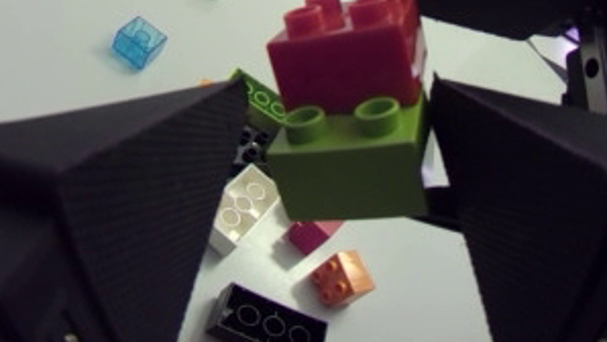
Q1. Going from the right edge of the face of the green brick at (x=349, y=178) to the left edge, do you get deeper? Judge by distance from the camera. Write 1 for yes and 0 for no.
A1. 1

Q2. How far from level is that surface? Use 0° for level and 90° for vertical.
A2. 88°

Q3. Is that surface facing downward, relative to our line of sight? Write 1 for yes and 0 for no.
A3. 1

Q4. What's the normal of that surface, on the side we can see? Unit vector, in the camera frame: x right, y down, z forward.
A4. (-0.22, 0.70, -0.68)

